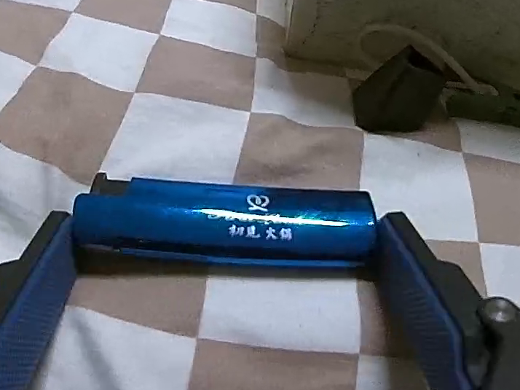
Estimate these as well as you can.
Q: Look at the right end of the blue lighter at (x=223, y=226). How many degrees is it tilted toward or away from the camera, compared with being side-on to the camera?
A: 2 degrees away
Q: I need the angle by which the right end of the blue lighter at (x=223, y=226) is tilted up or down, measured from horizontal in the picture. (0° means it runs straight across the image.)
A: 5 degrees down
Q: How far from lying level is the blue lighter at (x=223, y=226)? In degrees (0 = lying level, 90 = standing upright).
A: 3 degrees
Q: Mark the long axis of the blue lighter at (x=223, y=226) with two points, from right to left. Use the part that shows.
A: (x=375, y=235) and (x=72, y=208)
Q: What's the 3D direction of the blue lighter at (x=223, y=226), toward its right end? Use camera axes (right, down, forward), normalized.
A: x=0.99, y=0.08, z=0.10
